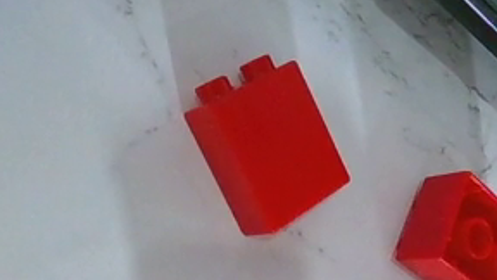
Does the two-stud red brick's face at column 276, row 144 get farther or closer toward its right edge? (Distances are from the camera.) farther
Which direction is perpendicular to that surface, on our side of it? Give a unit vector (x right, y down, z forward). (0.50, -0.15, -0.85)
